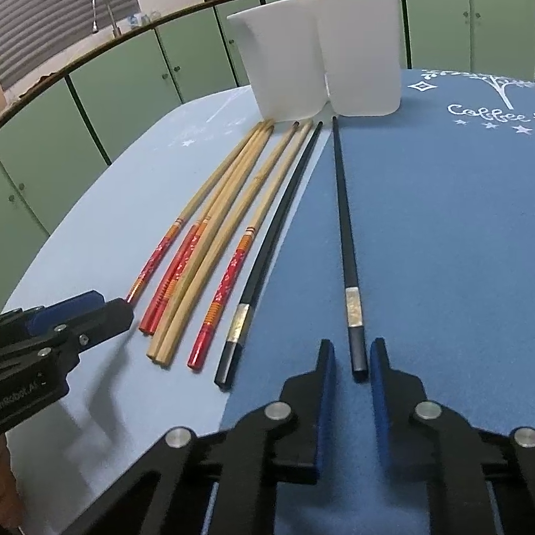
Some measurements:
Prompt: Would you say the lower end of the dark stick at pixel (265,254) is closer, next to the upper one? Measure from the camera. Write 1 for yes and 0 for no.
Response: 1

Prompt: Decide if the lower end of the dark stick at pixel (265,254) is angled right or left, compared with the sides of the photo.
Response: left

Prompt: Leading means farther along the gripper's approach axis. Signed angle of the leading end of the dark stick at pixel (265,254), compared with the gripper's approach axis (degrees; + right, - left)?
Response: 7

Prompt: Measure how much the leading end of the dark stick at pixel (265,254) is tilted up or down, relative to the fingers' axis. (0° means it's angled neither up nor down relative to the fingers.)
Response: 35 degrees up

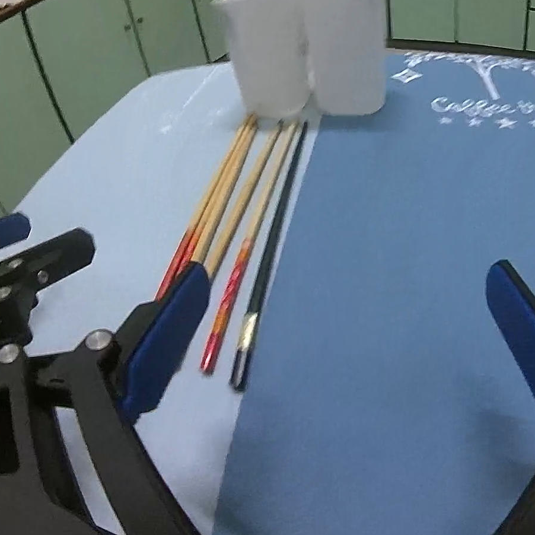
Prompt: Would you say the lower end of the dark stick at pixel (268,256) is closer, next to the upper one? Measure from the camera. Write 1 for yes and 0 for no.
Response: 1

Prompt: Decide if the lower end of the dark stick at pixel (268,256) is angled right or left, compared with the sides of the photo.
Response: left

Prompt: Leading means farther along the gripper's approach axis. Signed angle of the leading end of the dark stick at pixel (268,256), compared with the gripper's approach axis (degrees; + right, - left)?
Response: 3

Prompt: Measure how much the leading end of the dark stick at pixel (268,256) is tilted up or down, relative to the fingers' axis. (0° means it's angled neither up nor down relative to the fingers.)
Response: 21 degrees up

